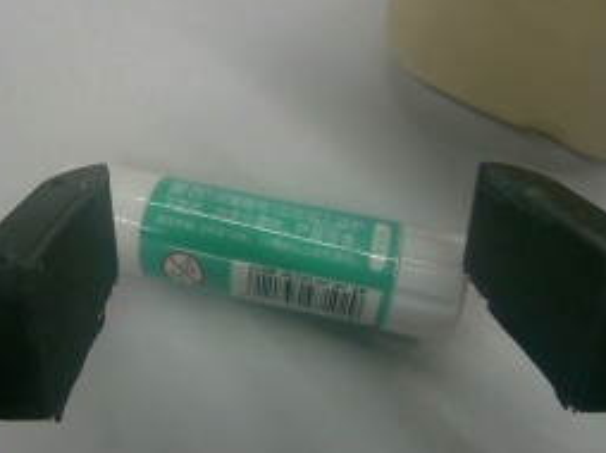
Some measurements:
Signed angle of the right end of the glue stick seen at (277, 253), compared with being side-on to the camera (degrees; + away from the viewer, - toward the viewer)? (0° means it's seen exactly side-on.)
-8
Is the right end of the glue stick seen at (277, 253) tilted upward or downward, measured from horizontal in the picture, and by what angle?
12° down
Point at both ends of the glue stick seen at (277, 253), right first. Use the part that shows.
(465, 295) and (98, 214)
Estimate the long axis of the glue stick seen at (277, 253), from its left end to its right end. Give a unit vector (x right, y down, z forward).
(0.98, 0.20, -0.09)
